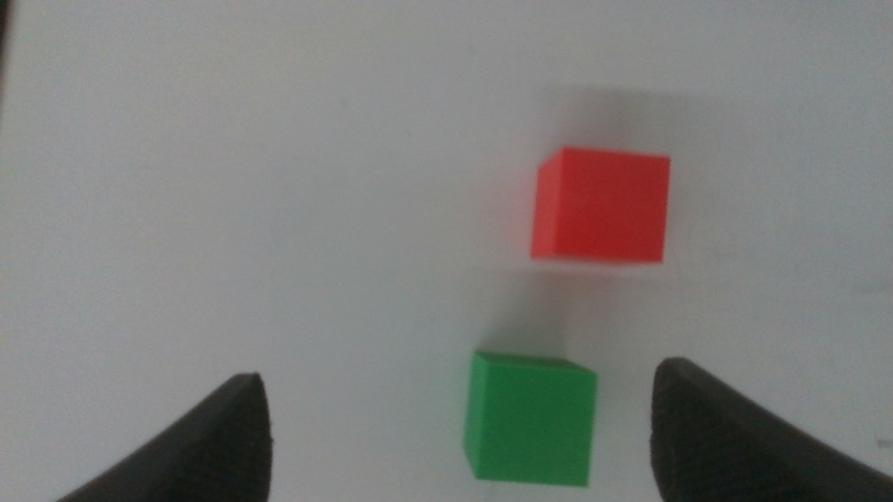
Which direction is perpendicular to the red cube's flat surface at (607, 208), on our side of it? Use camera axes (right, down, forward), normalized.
x=0.03, y=-0.07, z=-1.00
